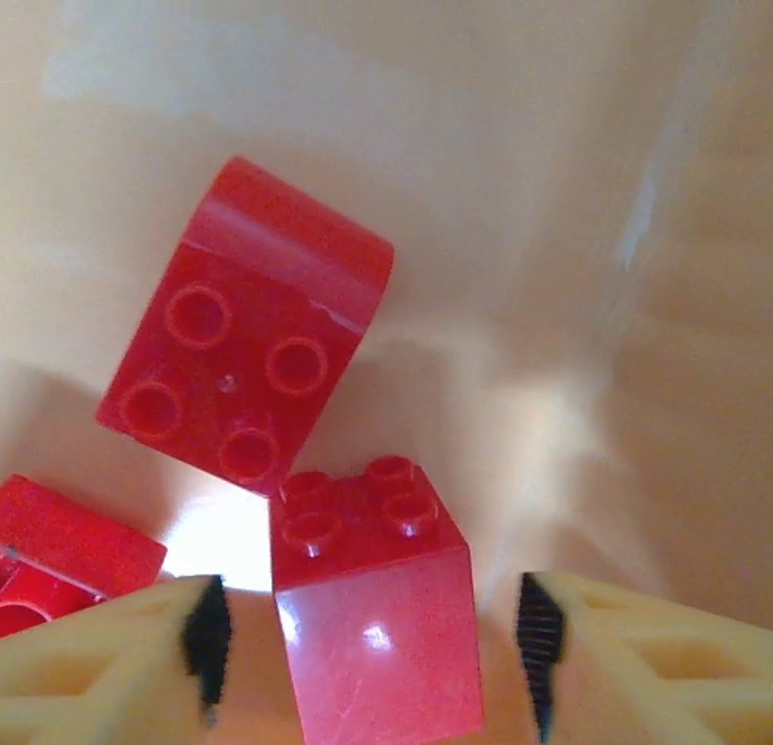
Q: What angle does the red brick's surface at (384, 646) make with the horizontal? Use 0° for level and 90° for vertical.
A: 0°
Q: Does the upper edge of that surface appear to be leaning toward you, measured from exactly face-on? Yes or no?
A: yes
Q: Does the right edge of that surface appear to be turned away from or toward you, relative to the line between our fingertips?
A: away
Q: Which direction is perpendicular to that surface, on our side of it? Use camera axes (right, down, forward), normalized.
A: (0.18, 0.23, -0.96)
